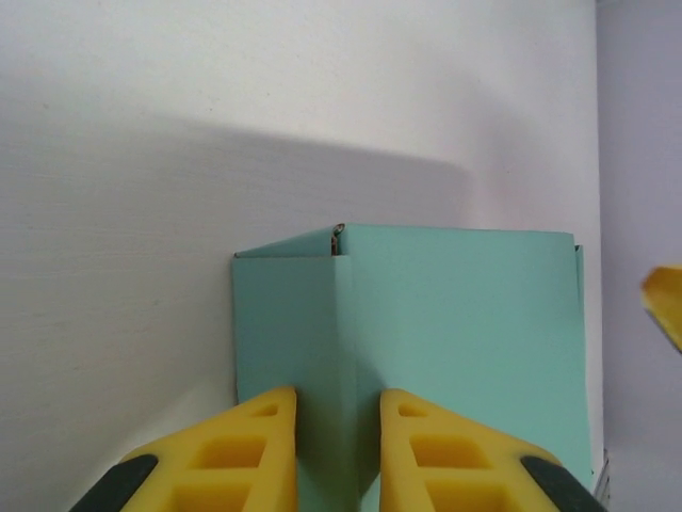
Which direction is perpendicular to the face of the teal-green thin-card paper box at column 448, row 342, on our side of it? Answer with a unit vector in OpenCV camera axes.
(0.70, -0.09, -0.71)
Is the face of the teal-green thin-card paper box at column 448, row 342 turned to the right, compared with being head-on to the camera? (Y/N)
Y
